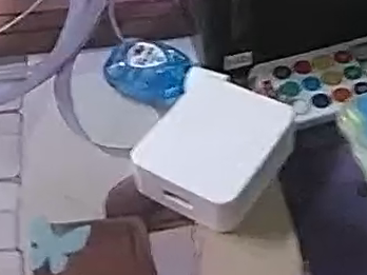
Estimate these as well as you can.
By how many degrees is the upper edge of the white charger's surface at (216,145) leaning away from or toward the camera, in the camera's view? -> 36 deg away from the camera
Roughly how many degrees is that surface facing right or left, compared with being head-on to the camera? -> 1 deg left
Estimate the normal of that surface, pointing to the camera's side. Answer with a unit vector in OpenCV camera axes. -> (-0.05, -0.60, -0.80)
